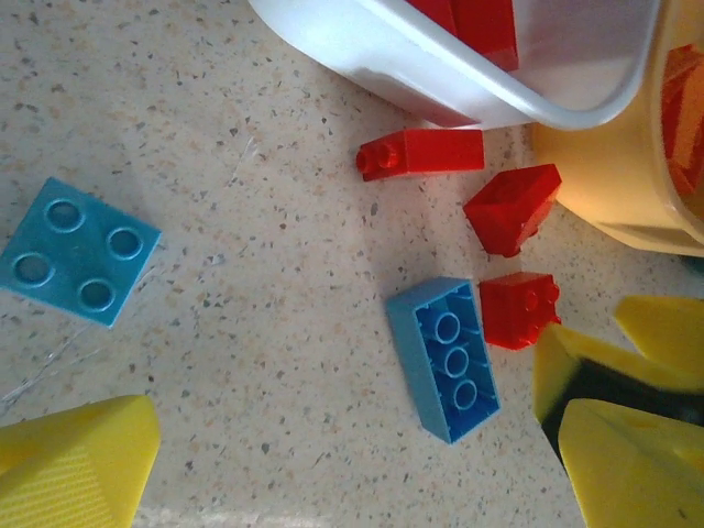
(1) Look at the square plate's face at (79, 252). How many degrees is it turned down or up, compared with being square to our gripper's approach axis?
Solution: 25 deg up.
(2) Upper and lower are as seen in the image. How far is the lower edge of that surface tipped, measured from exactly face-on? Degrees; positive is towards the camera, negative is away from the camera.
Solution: 0
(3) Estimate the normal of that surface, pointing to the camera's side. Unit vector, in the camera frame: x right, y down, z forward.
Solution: x=0.48, y=0.03, z=-0.88
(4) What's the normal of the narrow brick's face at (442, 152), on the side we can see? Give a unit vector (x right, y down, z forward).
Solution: x=0.47, y=0.10, z=-0.88
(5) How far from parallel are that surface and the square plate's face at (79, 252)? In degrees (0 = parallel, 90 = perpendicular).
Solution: 4 deg.
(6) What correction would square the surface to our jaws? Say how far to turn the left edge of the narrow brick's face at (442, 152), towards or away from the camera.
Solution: Turn it 29 deg away from the camera.
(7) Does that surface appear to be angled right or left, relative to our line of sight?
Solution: Right.
